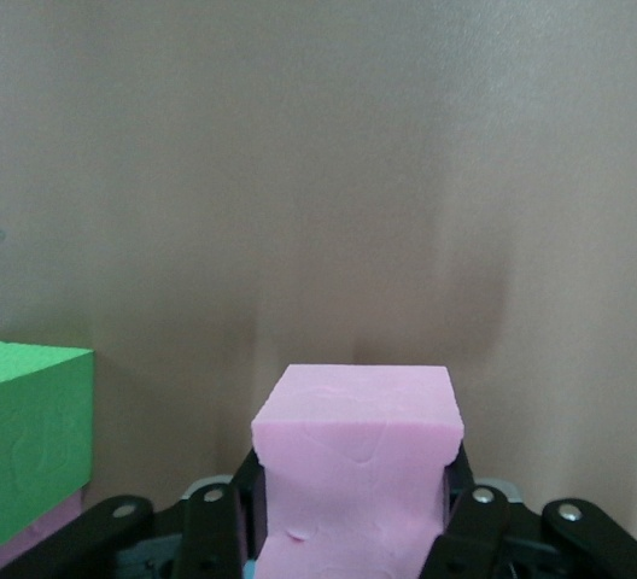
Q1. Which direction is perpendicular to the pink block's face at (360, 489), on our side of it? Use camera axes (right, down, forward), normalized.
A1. (-0.14, 0.30, -0.94)

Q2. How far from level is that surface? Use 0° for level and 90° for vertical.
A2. 13 degrees

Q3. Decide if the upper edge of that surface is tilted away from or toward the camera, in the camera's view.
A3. toward

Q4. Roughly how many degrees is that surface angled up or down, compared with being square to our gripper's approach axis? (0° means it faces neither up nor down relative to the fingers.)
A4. 13 degrees down

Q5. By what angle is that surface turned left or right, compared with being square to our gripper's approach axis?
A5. 0 degrees

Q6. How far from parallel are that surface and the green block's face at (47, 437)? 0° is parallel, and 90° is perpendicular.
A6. 85 degrees

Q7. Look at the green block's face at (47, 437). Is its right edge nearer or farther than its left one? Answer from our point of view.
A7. farther

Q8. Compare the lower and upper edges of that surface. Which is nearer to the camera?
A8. upper

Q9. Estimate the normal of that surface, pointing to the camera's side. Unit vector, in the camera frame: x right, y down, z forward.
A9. (0.98, 0.09, -0.20)

